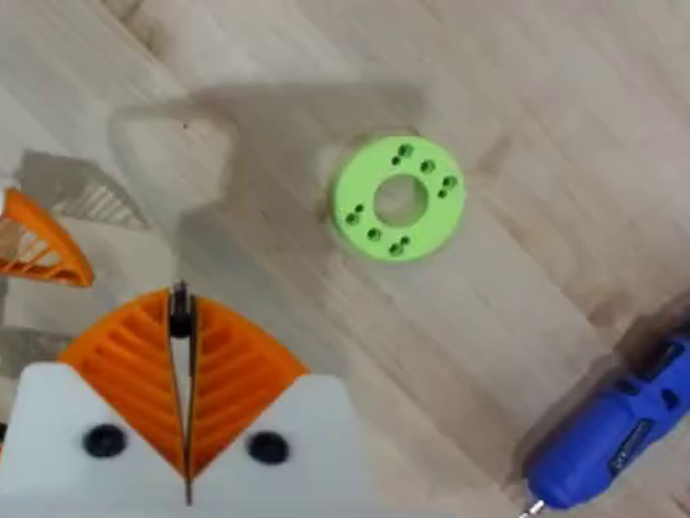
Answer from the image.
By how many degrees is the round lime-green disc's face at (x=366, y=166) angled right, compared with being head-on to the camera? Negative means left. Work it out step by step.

Normal (right, down, forward): (0.20, 0.22, -0.96)
Result: 14

